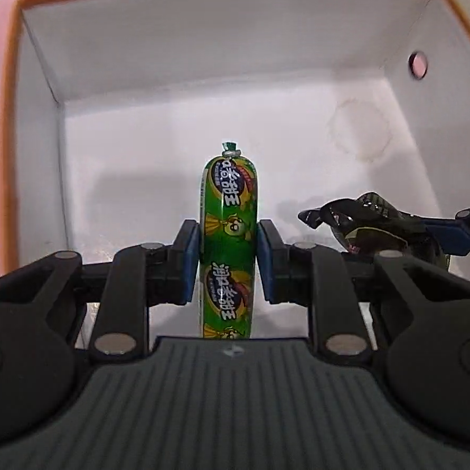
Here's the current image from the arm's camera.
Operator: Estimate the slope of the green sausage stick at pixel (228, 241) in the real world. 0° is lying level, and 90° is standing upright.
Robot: 20°
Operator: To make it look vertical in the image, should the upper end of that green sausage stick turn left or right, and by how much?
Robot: turn it 2° left
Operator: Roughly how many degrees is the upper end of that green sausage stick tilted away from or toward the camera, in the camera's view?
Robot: 9° toward
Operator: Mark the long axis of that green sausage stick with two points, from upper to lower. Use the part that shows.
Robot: (231, 142) and (225, 339)
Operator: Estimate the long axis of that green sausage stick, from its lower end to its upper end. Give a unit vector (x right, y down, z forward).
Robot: (0.03, -0.99, -0.13)
